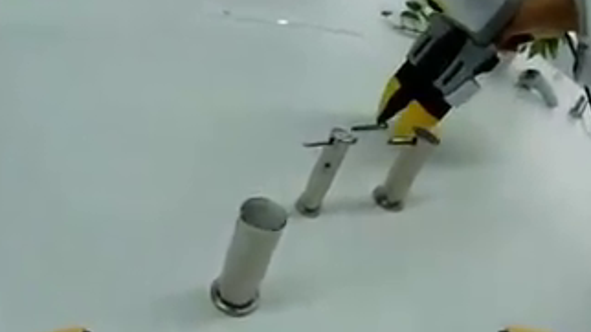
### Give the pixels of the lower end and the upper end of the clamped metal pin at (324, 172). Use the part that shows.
(303, 214) and (344, 129)

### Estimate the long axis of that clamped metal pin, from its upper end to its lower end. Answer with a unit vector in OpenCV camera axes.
(-0.31, 0.75, 0.59)

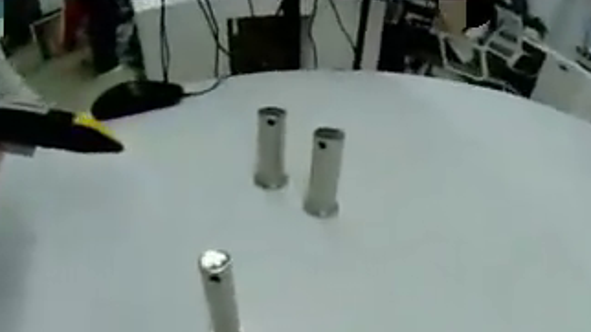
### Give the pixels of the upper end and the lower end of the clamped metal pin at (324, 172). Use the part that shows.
(330, 128) and (319, 217)

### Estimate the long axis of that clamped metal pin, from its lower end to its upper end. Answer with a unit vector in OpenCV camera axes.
(0.05, -0.85, -0.53)

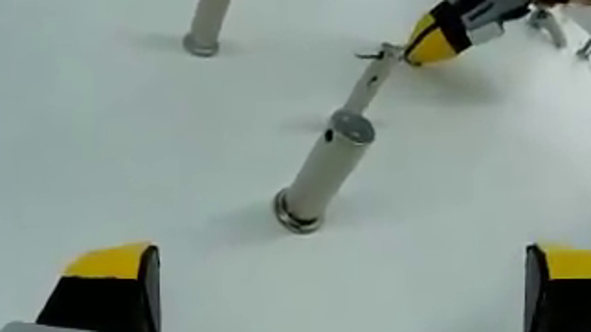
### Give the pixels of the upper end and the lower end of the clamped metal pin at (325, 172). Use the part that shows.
(363, 116) and (286, 227)

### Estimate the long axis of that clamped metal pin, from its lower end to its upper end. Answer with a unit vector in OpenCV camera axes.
(0.37, -0.61, -0.70)

